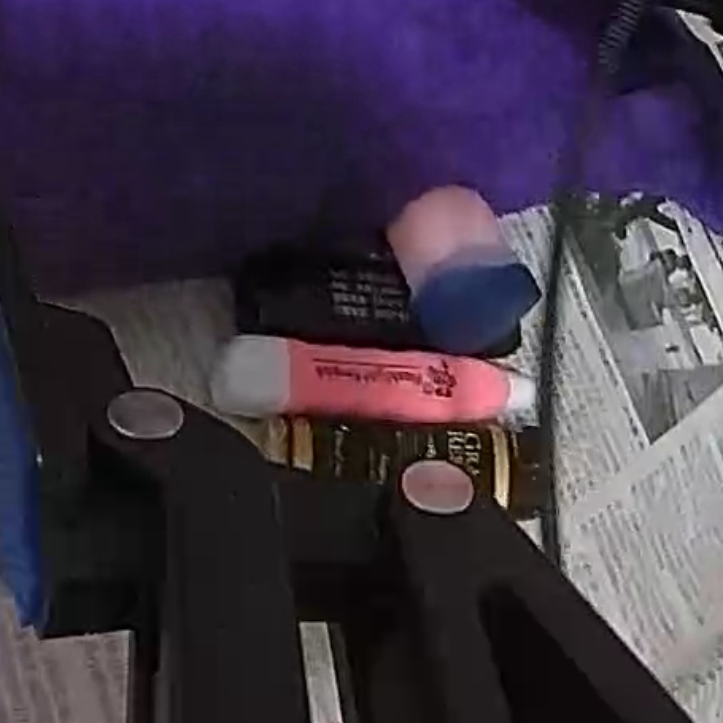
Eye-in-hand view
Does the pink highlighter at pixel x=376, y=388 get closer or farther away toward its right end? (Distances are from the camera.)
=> Farther away
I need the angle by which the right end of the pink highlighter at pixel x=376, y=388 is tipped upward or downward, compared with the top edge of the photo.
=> Down by 5 degrees
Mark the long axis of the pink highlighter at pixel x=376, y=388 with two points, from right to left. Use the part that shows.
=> x=538, y=399 and x=213, y=369
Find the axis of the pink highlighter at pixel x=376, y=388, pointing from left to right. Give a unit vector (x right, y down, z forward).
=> (0.84, 0.12, 0.54)
